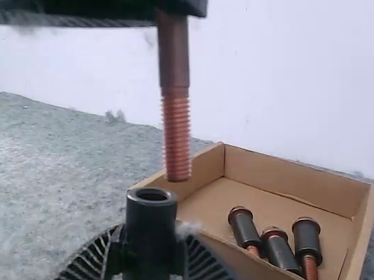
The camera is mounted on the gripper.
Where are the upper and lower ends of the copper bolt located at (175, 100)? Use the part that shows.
(171, 9) and (178, 181)
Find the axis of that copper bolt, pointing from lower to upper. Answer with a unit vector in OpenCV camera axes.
(-0.03, -0.98, -0.19)
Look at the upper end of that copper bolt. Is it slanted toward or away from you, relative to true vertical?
Away.
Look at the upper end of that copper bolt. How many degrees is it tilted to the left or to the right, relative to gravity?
Left by 6 deg.
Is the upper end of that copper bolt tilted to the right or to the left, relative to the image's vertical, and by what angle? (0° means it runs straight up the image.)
Left by 2 deg.
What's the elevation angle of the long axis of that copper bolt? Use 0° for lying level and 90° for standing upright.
79 deg.
